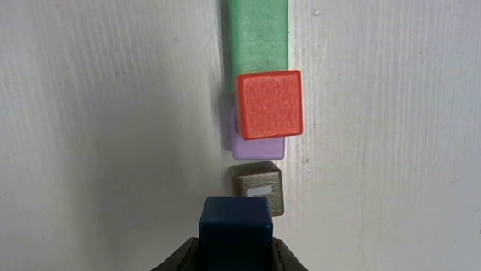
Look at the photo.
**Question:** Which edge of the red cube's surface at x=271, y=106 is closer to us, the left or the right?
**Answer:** the left edge

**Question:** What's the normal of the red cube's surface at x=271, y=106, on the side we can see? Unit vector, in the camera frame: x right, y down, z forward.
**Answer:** (0.10, 0.05, -0.99)

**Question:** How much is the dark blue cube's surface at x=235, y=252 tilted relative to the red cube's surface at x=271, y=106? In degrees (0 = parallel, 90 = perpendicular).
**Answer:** 7°

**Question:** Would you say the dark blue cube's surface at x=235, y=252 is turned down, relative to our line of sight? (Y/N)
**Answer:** Y

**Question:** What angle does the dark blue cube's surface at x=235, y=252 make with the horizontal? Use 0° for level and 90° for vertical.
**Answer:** 5°

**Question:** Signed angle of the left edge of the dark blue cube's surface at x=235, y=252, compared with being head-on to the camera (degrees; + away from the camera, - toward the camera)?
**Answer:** 1

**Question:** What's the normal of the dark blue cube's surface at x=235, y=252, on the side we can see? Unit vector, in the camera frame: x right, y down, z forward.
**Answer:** (0.00, 0.12, -0.99)

